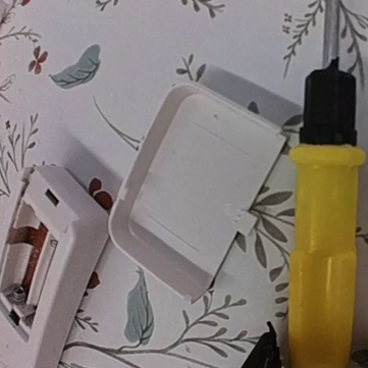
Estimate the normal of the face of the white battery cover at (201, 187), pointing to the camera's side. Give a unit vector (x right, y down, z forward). [-0.45, 0.02, -0.89]
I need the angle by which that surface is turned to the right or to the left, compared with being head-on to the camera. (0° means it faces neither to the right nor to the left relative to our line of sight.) To the left by 24 degrees.
